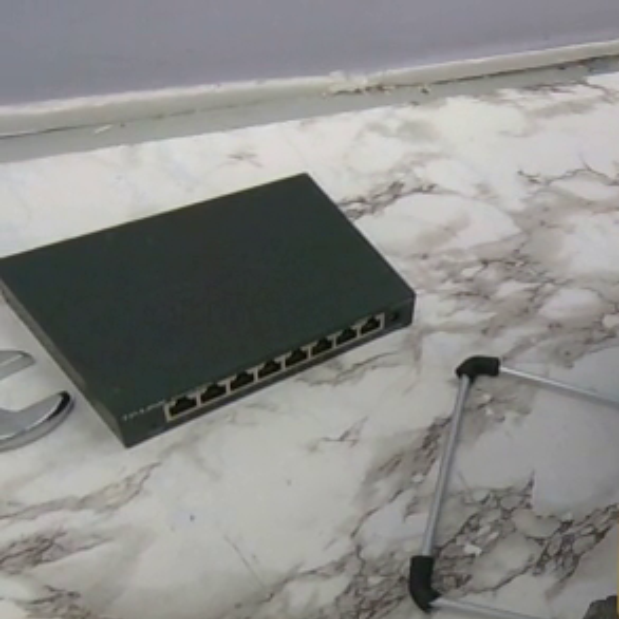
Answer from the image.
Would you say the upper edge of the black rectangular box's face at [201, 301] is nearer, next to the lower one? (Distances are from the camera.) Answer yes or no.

No.

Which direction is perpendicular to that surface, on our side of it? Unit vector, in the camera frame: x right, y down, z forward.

[0.01, -0.67, -0.74]

